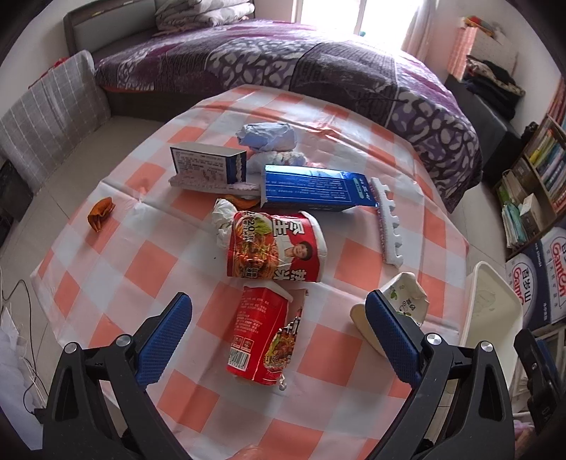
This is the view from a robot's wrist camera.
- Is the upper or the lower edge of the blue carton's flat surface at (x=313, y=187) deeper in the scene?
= The upper edge.
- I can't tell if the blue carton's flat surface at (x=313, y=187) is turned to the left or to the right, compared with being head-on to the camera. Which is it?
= To the right.
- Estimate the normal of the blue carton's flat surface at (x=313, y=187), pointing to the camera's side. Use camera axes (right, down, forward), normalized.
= x=0.27, y=-0.45, z=-0.85
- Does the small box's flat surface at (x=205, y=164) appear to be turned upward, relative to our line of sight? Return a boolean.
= False
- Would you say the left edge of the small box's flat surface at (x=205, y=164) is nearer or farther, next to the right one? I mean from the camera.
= Farther.
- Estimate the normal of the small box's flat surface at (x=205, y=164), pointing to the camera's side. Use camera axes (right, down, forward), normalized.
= x=-0.24, y=0.77, z=-0.59
